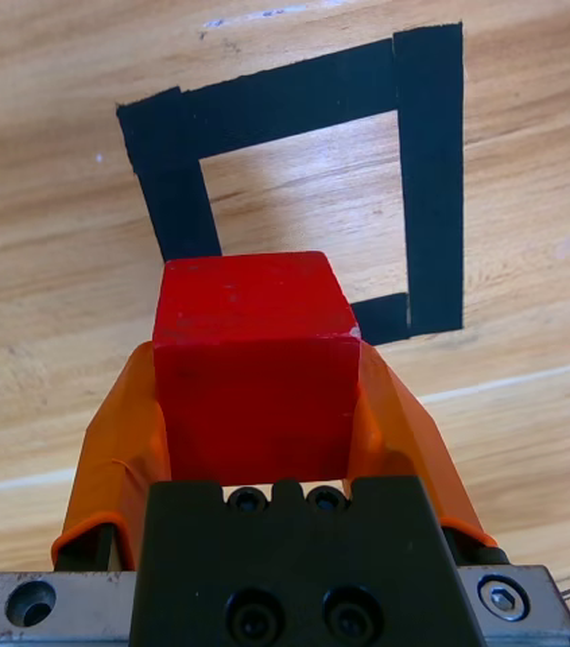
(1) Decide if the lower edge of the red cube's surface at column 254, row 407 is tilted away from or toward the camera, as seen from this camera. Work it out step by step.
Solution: Normal (right, down, forward): (0.11, 0.47, -0.87)
Result: Away.
